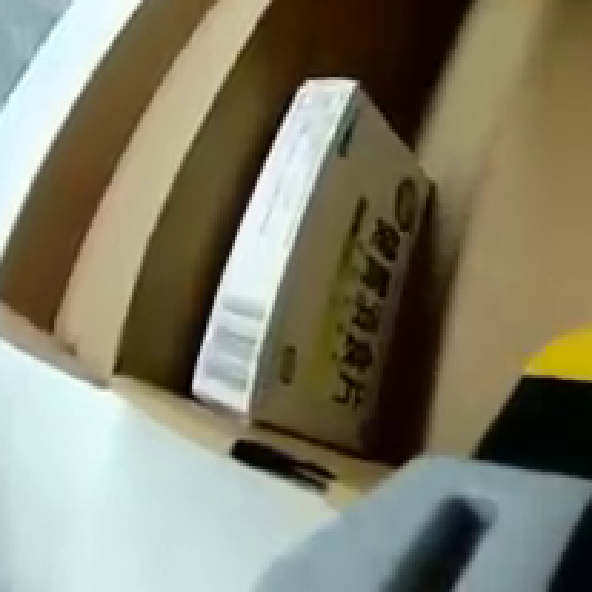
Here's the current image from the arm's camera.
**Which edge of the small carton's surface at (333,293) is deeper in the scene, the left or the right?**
right

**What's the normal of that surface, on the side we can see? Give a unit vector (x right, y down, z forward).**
[0.72, 0.11, -0.69]

